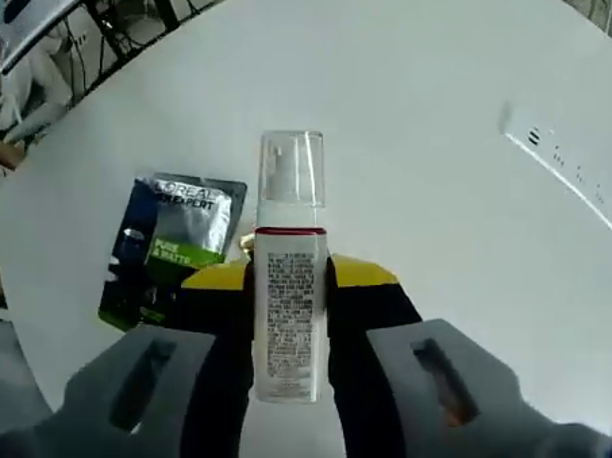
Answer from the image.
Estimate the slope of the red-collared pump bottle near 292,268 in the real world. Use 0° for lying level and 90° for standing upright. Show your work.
Ends: upper 292,131; lower 291,402
Axis, lower to upper (right, down, forward): [0.00, -1.00, 0.02]
Up: [-0.06, -0.27, -0.96]
Result: 14°.
